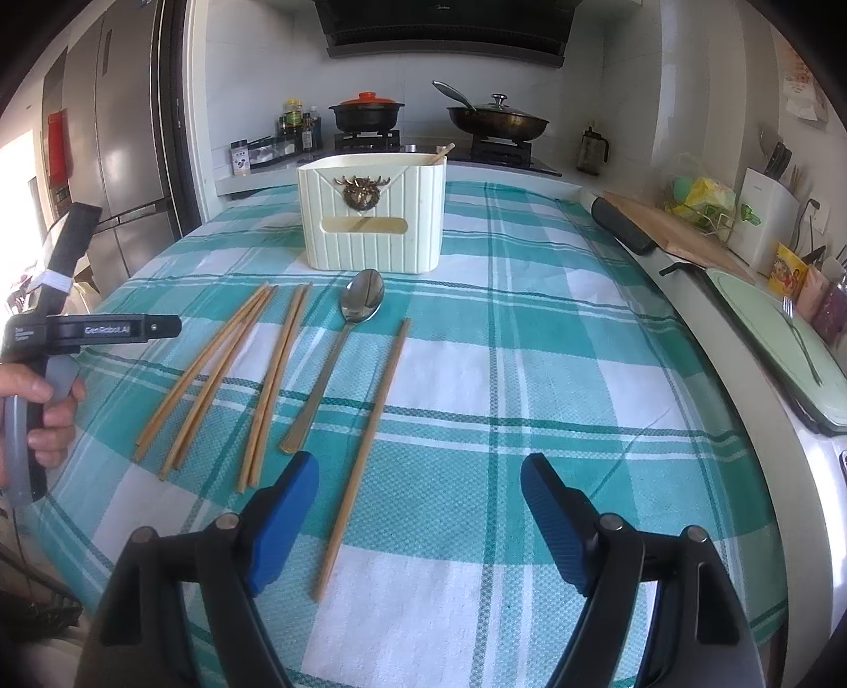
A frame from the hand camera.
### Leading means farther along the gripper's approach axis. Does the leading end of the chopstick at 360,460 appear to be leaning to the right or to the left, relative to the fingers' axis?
Right

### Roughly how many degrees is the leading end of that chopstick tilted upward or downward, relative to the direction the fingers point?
27 degrees up

